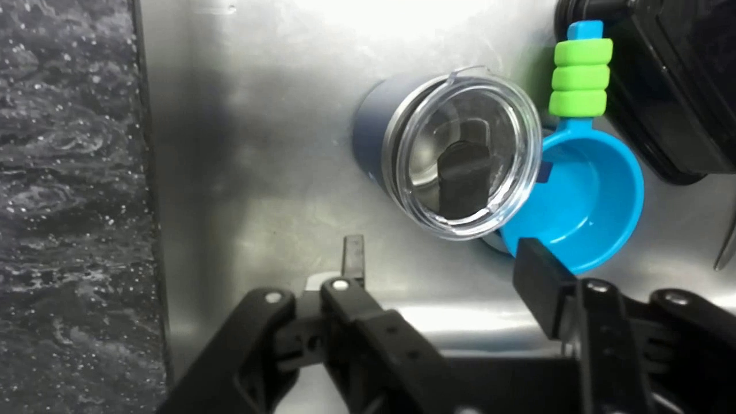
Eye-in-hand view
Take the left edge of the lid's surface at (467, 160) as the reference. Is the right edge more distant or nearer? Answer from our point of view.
more distant
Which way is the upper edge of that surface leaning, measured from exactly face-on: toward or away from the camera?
toward the camera
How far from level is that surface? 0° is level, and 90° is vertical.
6 degrees
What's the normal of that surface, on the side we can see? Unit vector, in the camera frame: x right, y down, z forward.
x=0.09, y=0.30, z=-0.95
